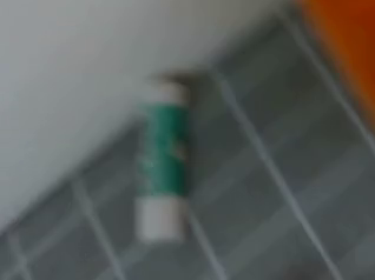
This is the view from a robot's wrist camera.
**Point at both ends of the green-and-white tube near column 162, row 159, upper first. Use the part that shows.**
column 165, row 80 and column 159, row 243

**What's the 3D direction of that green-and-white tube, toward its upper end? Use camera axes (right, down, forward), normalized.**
[0.00, -0.99, 0.15]

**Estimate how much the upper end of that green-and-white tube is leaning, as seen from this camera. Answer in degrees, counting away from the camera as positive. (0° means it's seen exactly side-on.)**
7

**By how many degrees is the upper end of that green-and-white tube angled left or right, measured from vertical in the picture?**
Right by 2°.

